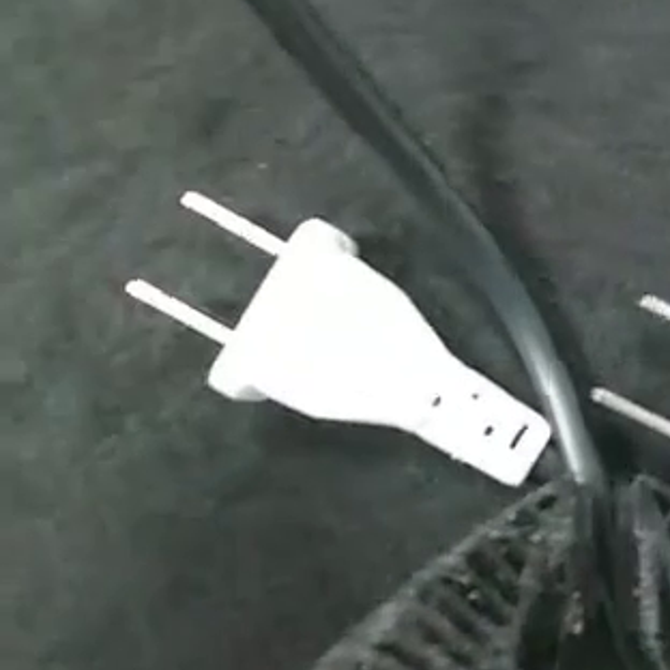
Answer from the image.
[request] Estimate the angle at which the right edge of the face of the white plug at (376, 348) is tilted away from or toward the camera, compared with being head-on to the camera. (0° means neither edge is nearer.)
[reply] 4° toward the camera
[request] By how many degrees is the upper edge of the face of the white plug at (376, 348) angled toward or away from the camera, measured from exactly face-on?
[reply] 5° away from the camera
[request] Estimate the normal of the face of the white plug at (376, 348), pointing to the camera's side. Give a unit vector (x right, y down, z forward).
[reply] x=-0.11, y=-0.10, z=-0.99
